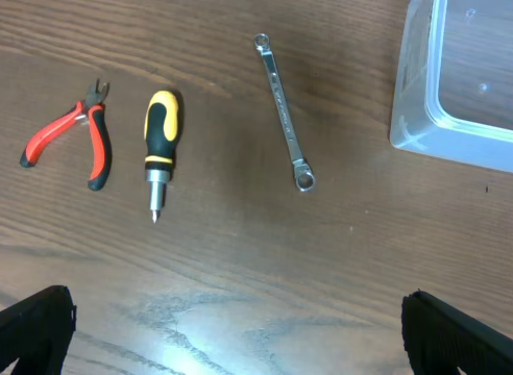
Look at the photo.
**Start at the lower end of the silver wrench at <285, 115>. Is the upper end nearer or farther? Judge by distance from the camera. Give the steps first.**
Ends: upper <260, 33>; lower <307, 191>
Axis, lower to upper (right, down, forward): x=-0.27, y=-0.96, z=0.09
Result: farther

